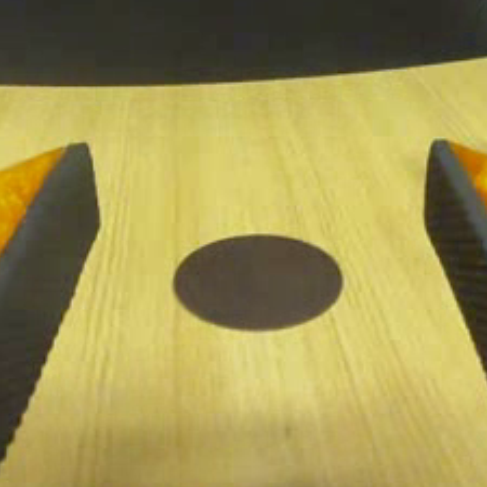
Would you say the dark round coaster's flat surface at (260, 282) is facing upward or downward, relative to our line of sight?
up
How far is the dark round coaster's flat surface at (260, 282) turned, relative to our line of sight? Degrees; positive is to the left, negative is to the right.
1
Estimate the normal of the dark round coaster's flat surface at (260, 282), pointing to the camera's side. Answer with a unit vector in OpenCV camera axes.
x=-0.02, y=-0.73, z=-0.68
